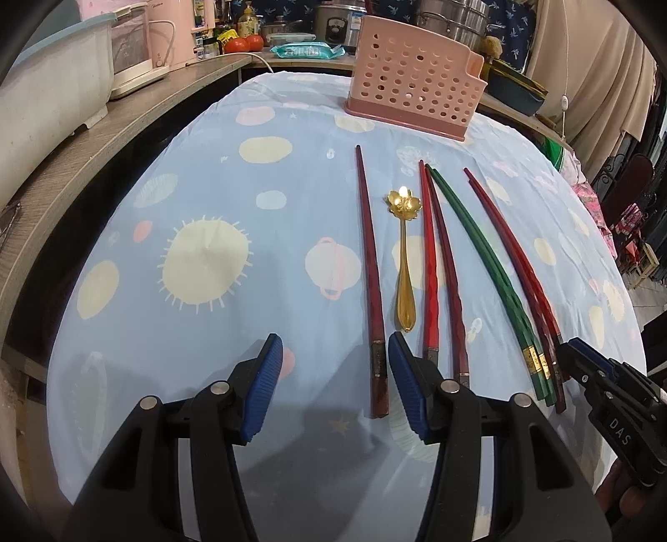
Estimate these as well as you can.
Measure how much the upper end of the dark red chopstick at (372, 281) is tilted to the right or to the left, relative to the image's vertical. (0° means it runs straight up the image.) left by 5°
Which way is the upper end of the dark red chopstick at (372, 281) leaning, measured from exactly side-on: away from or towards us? away
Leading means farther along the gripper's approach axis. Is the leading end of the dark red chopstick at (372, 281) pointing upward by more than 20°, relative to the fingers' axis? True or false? true
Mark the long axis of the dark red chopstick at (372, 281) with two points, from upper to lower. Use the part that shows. (357, 145) and (380, 418)
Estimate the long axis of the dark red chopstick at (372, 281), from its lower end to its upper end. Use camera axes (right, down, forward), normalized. (0.01, -0.83, 0.56)
